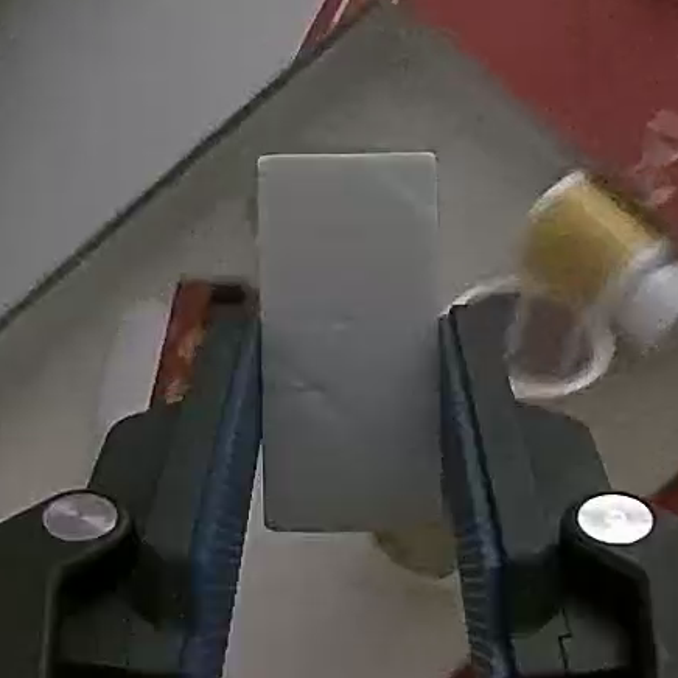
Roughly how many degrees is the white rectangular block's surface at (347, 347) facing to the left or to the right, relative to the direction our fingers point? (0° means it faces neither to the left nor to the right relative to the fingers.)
right by 2 degrees
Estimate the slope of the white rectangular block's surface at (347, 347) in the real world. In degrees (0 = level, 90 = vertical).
28 degrees
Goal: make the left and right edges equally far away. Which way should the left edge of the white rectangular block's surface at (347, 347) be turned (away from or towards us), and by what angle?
turn it away from us by 2 degrees
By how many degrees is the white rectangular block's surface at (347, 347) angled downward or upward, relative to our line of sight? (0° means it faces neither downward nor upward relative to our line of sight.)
down by 6 degrees
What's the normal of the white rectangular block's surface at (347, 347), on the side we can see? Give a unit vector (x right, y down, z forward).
x=0.02, y=0.09, z=-1.00
